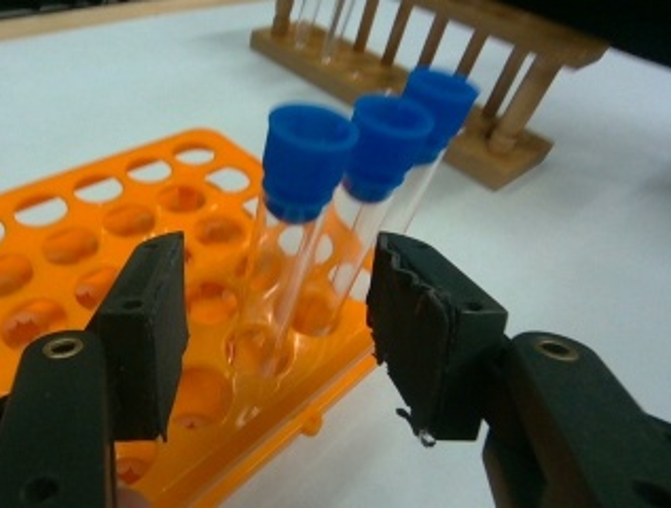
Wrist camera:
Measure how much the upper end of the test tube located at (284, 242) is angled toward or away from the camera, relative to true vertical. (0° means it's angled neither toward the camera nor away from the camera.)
toward the camera by 4 degrees
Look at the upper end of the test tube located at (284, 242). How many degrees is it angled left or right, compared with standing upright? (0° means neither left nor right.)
0 degrees
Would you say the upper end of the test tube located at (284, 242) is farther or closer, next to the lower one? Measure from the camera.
closer
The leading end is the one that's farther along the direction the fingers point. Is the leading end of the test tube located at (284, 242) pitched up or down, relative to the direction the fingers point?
down
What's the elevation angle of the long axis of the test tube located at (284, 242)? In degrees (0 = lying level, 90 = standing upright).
86 degrees
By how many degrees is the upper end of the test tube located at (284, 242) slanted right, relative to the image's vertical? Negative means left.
13
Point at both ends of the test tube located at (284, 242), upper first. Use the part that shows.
(315, 106) and (254, 375)
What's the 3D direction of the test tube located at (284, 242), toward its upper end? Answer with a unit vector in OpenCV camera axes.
[0.23, -0.64, -0.73]
